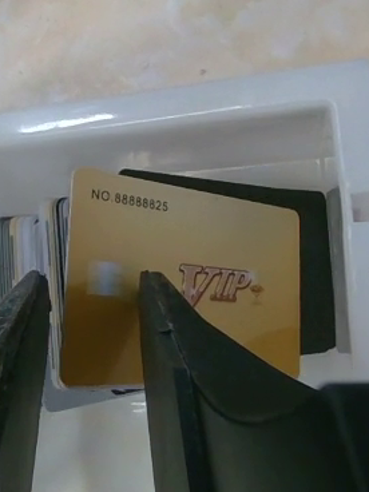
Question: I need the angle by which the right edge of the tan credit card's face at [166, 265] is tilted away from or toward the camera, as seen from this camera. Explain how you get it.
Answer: Normal (right, down, forward): x=0.54, y=-0.08, z=-0.84
Result: away from the camera by 31 deg

